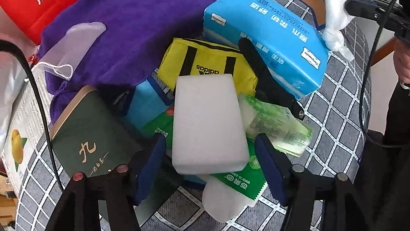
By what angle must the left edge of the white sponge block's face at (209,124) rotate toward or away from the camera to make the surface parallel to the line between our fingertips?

Turn it away from the camera by 2 deg

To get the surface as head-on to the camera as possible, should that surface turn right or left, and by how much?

Turn it left by 3 deg

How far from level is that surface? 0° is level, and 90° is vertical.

18 deg

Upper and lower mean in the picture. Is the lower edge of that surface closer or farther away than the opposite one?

Closer

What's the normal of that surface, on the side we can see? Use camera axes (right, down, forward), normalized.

x=0.02, y=-0.50, z=-0.87

